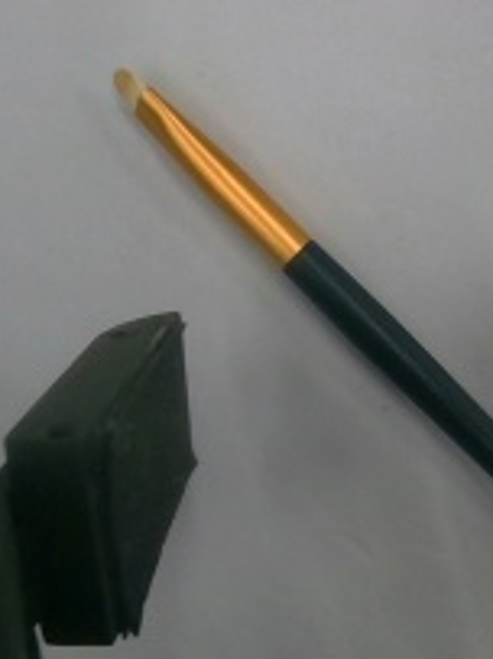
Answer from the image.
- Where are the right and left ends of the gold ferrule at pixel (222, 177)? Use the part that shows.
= (298, 252) and (138, 96)
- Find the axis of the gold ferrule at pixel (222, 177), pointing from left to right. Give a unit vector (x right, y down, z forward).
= [0.72, 0.69, -0.04]
